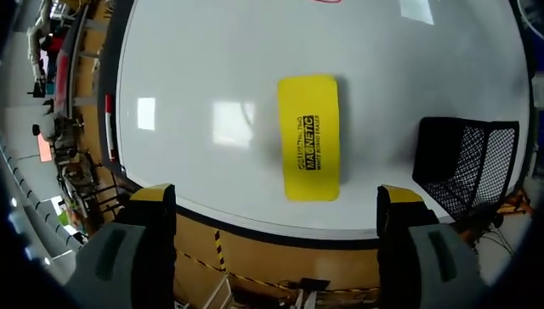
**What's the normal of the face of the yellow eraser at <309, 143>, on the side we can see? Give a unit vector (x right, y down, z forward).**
(-0.27, 0.26, -0.93)

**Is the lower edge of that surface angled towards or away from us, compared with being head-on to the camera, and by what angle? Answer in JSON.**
{"direction": "away", "degrees": 12}

